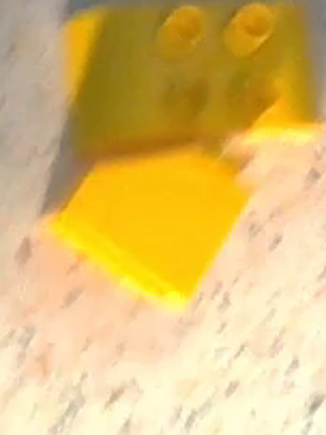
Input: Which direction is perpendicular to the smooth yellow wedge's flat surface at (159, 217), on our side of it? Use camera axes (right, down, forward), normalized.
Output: [0.25, -0.02, -0.97]
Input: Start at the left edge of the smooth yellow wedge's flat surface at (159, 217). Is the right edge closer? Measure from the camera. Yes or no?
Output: no
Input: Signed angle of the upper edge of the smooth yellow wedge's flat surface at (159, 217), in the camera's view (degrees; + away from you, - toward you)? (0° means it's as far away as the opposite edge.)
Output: 1
